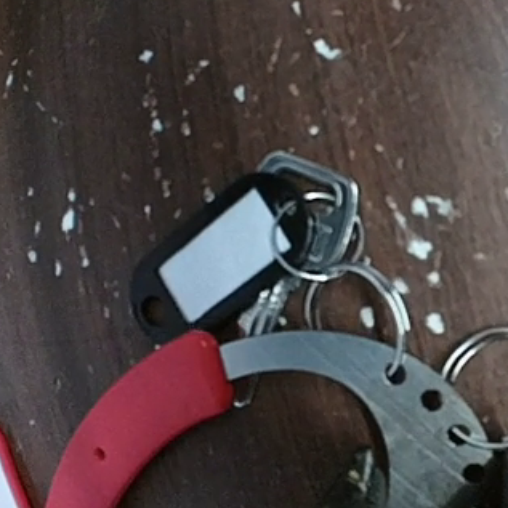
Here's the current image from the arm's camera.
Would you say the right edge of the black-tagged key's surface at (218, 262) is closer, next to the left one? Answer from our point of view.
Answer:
Yep.
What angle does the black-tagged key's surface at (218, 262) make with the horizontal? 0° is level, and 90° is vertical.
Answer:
1°.
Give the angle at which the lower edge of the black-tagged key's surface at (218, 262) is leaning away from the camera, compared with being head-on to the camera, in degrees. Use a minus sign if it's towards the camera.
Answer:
-1
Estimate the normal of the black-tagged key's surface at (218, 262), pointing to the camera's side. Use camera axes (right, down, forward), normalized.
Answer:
[-0.39, -0.03, -0.92]
